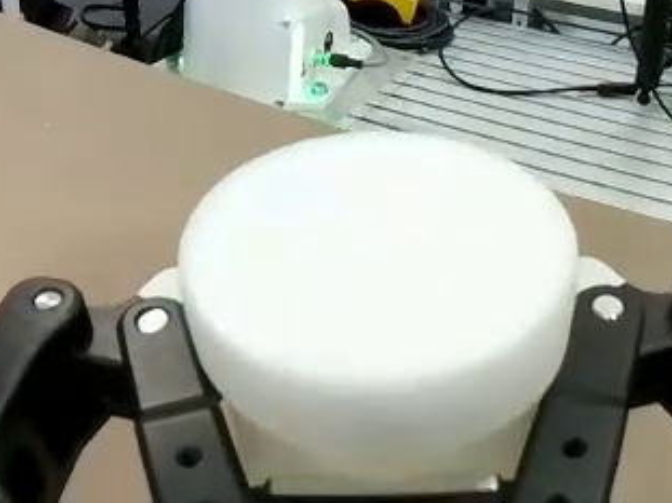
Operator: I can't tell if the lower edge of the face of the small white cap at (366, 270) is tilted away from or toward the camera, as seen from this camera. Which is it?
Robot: toward the camera
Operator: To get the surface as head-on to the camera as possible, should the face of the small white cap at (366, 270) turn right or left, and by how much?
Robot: turn it 7° right
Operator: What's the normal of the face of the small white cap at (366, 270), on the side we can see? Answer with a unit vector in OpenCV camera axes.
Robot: (-0.10, -0.74, -0.67)
